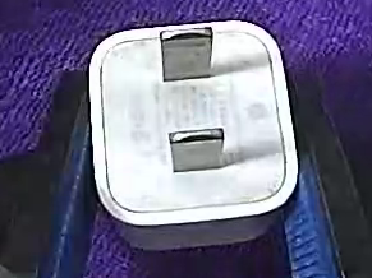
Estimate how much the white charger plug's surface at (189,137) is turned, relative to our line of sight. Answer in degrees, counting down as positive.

-15

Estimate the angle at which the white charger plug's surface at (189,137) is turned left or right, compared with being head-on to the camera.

1° left

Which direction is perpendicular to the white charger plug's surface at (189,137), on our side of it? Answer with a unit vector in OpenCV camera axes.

(-0.03, -0.26, -0.96)

